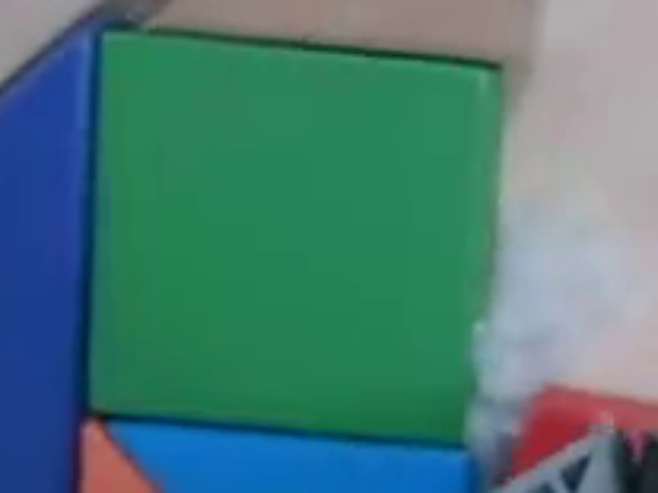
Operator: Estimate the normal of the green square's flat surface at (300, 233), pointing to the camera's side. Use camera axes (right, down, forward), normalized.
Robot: (-0.25, 0.21, -0.95)
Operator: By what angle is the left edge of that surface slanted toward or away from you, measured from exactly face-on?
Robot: away by 16°
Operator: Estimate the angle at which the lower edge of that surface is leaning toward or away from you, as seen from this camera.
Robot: away by 12°
